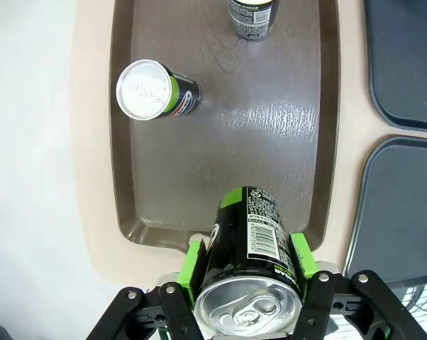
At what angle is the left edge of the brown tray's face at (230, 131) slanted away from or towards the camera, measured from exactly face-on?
4 deg away

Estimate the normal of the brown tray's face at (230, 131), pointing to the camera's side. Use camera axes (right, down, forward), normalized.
[-0.13, 0.25, -0.96]

